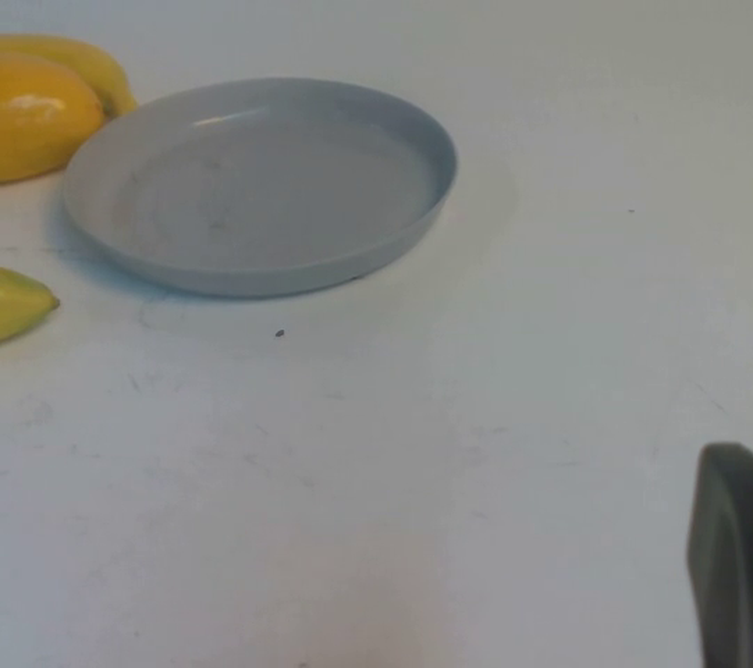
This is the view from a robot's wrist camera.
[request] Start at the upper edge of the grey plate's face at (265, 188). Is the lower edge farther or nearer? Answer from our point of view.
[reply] nearer
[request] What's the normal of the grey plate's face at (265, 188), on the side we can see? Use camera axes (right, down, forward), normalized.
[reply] [-0.03, -0.75, -0.67]
